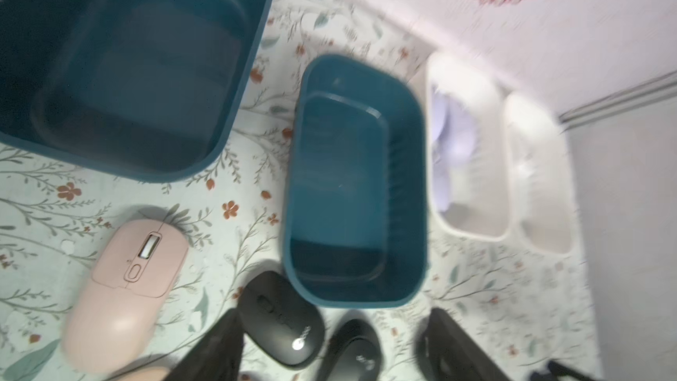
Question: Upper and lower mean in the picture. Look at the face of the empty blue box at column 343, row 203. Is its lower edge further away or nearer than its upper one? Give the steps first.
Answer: Normal (right, down, forward): [0.39, -0.19, -0.90]
Result: Nearer.

